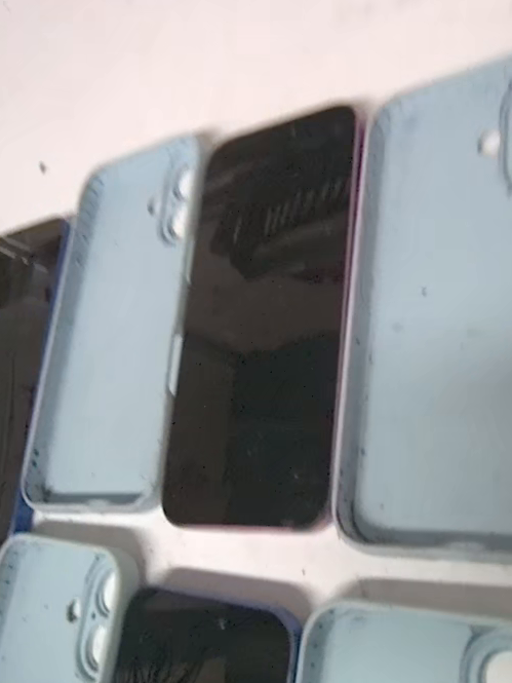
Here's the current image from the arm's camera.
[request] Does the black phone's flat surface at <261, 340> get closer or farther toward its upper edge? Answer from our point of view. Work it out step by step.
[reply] Normal (right, down, forward): [-0.57, -0.34, -0.75]
Result: farther
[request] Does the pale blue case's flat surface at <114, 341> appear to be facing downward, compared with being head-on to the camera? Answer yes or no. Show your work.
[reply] Normal (right, down, forward): [-0.57, -0.35, -0.74]
Result: no
